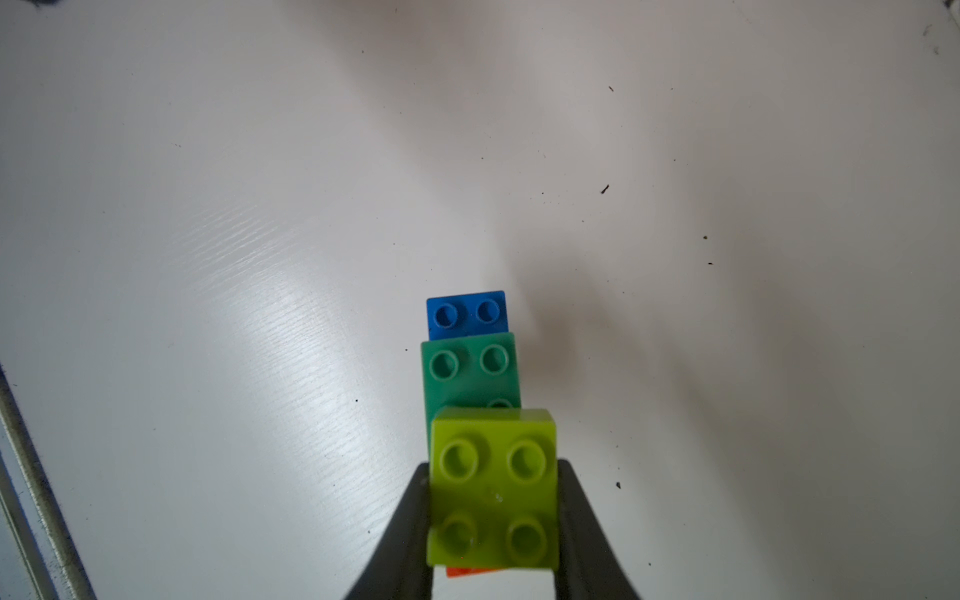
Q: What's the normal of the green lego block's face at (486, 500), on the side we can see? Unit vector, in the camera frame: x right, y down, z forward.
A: (-0.05, -0.10, -0.99)
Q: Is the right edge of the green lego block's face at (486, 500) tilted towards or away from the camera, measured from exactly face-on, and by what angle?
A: 2° towards
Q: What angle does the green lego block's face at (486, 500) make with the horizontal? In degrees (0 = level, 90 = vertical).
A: 5°
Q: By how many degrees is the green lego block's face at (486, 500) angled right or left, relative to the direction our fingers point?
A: 2° left
